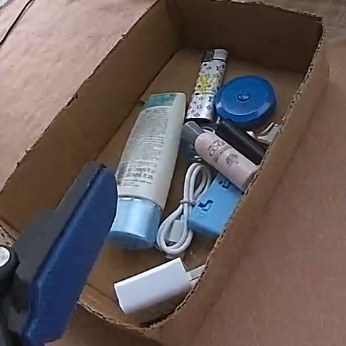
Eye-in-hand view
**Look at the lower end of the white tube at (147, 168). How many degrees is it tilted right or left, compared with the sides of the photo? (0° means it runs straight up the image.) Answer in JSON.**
{"direction": "left", "degrees": 15}

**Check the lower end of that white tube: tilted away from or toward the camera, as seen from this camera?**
Toward

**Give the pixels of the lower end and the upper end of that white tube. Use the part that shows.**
(127, 248) and (169, 89)

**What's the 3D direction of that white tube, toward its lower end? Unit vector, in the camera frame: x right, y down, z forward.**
x=-0.19, y=0.83, z=-0.53

